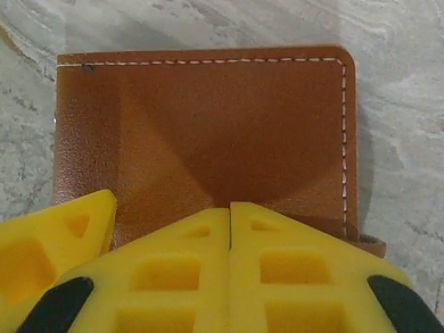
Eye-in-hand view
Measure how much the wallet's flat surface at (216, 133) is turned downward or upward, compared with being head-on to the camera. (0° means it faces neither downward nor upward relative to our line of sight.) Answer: 6 deg down
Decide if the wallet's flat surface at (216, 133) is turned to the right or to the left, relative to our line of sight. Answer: Left
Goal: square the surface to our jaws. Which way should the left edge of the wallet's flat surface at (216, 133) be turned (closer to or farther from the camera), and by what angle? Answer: Turn it 14 deg closer to the camera
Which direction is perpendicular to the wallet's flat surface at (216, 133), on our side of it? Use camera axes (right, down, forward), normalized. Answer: x=-0.26, y=0.16, z=-0.95
